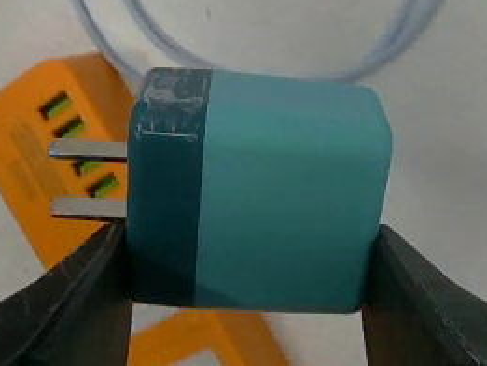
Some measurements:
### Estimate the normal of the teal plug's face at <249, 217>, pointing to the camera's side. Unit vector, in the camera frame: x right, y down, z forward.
(0.03, 0.43, -0.90)

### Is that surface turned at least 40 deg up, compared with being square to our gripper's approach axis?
Nope.

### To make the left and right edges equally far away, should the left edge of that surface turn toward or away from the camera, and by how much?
Turn it away from the camera by 2 deg.

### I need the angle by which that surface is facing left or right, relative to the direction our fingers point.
Right by 3 deg.

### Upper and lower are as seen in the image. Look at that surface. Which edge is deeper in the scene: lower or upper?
The lower edge.

